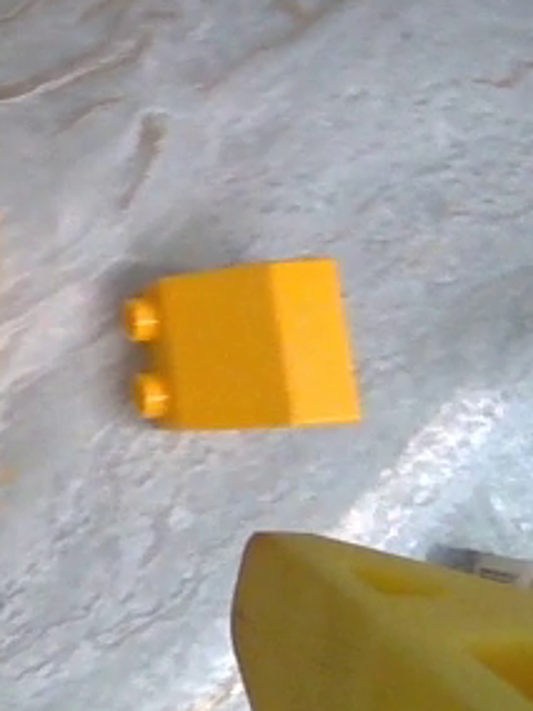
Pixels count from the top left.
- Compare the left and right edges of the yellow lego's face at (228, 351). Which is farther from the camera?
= left
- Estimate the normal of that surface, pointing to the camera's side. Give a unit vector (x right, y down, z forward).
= [-0.39, 0.02, -0.92]
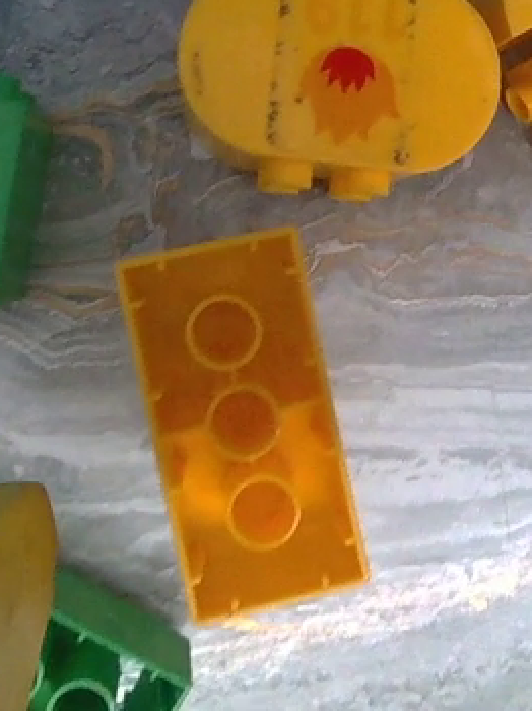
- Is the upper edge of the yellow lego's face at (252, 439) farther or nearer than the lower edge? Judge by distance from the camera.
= nearer
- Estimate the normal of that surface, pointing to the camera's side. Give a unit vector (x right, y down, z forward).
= [0.04, 0.13, -0.99]
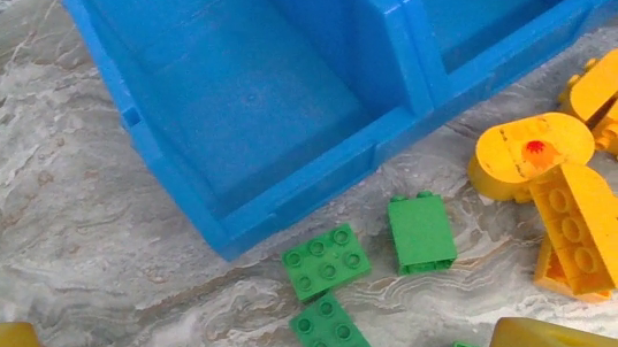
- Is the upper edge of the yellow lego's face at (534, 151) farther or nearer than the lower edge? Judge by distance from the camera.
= farther
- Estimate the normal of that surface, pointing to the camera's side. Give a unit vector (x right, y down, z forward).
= [-0.15, -0.37, -0.92]
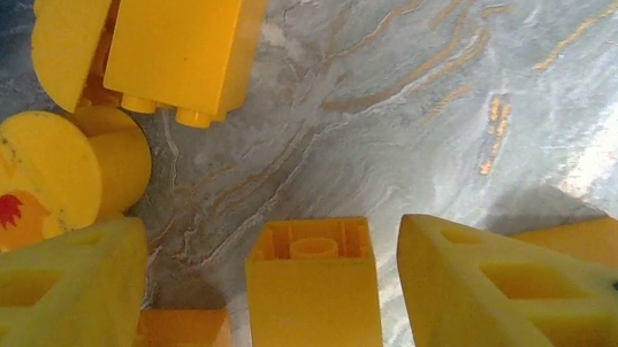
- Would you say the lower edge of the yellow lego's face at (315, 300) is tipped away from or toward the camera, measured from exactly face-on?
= away
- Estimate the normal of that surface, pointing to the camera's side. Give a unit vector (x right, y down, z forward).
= [-0.07, 0.19, -0.98]
